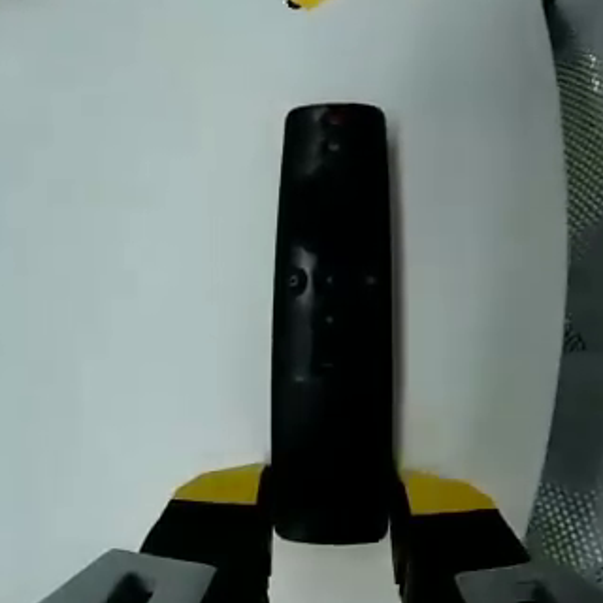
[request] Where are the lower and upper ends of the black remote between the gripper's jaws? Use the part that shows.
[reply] (335,543) and (329,104)
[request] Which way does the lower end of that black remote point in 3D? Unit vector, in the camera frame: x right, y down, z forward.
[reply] x=0.00, y=0.99, z=-0.10
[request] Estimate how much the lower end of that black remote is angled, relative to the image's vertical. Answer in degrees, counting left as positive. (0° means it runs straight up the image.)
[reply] -1
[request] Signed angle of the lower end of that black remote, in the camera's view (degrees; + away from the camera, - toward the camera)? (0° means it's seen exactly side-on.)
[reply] -3
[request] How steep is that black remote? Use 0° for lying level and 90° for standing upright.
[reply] 2 deg
